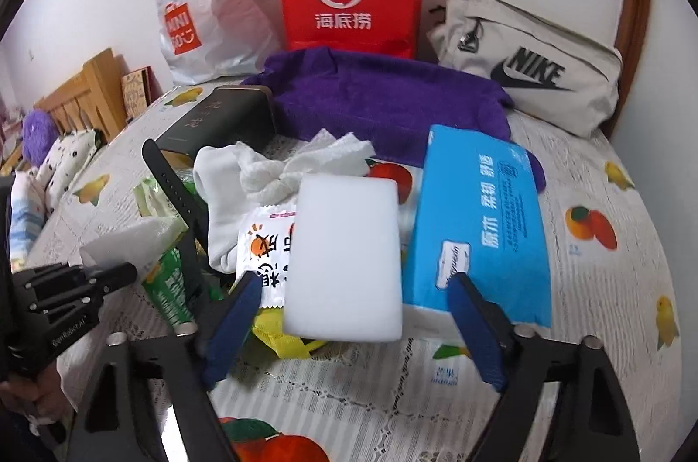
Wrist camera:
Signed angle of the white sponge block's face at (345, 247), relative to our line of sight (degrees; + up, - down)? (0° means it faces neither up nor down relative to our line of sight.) 21
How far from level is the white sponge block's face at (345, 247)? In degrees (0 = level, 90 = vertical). 11 degrees
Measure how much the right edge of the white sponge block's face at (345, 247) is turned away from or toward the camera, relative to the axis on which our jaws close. Away by 3 degrees
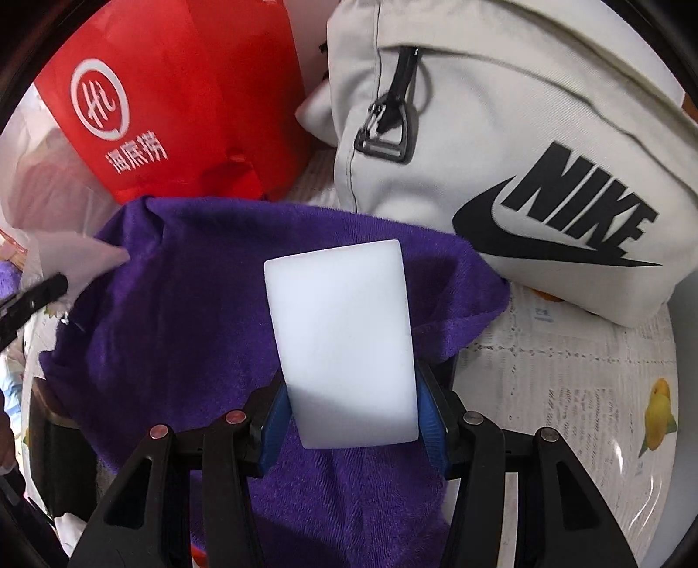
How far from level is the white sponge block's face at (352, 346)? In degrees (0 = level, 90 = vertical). 25 degrees
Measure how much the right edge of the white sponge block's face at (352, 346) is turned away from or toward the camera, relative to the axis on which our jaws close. Toward by 5 degrees
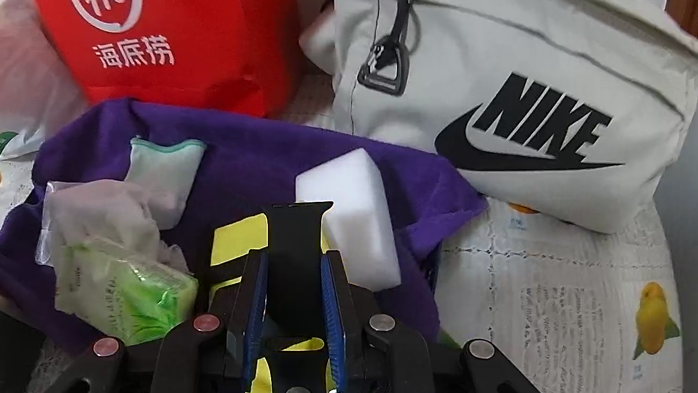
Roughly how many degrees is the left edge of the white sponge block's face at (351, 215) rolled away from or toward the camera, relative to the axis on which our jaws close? Away by 25 degrees
